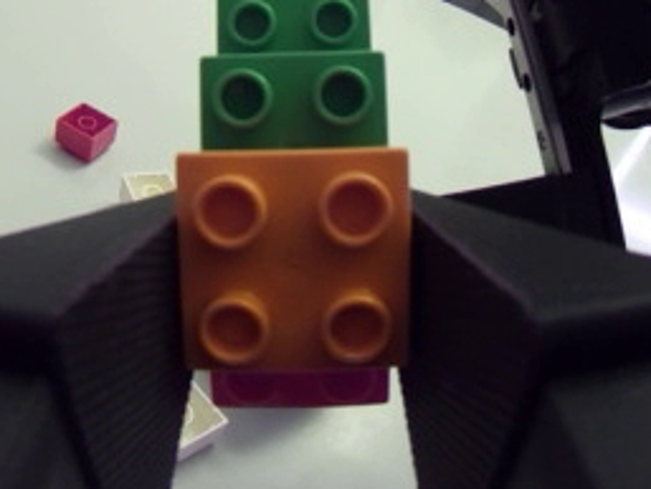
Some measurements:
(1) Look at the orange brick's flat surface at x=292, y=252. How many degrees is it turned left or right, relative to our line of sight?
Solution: 4 degrees left.
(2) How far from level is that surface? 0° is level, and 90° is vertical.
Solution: 62 degrees.
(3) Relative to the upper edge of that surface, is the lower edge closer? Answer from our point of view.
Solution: Nope.
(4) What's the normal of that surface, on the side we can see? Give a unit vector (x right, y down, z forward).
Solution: (-0.01, 0.22, -0.98)
